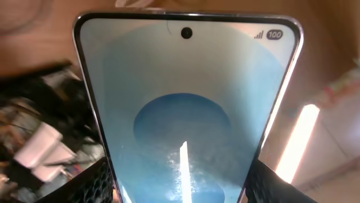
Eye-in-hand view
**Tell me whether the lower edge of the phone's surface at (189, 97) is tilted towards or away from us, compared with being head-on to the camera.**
Away from us

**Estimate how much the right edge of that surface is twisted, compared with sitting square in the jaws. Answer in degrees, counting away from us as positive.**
-1

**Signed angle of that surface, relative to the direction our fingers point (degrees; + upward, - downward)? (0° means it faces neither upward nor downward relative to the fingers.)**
-3

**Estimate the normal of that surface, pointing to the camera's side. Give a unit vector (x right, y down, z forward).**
(-0.02, 0.48, -0.88)

